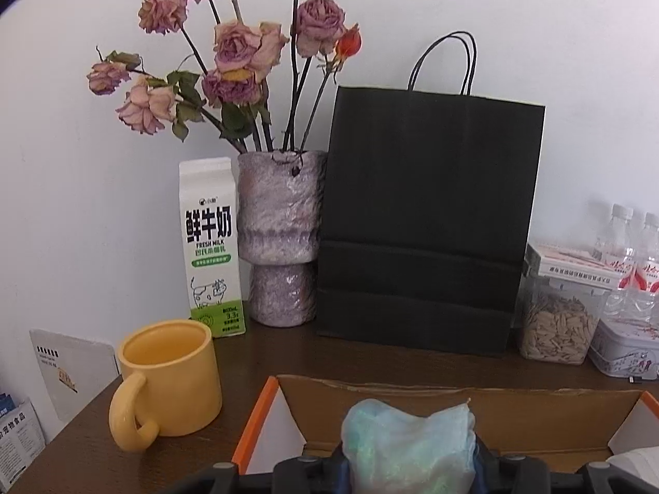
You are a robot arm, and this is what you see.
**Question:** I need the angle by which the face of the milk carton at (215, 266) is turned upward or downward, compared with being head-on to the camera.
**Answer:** 13 deg downward.

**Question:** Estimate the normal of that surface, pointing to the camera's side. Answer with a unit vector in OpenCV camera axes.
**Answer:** (0.37, 0.20, -0.91)

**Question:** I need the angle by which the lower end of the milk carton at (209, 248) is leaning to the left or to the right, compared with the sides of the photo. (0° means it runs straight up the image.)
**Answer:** 4 deg to the right.

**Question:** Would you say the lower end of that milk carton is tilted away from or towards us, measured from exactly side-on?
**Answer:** Away from us.

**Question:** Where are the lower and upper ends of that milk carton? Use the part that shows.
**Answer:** (219, 337) and (207, 158)

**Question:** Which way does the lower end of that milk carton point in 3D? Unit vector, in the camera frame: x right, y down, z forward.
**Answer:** (0.00, 0.98, 0.19)

